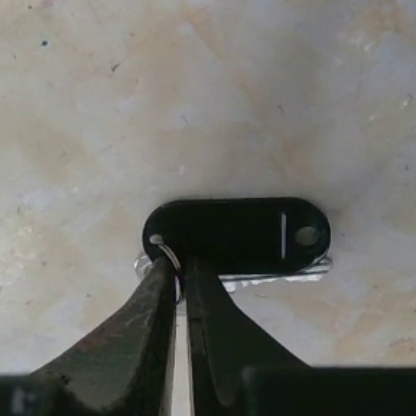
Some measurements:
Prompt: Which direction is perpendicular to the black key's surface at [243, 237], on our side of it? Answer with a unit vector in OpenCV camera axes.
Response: (-0.07, 0.37, -0.92)

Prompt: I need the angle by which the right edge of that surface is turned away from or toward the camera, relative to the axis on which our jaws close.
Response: 6 deg toward

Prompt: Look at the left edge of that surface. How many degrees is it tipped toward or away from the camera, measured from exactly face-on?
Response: 1 deg away

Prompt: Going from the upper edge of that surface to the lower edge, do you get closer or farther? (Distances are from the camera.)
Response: farther

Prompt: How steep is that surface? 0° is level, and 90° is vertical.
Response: 12 deg

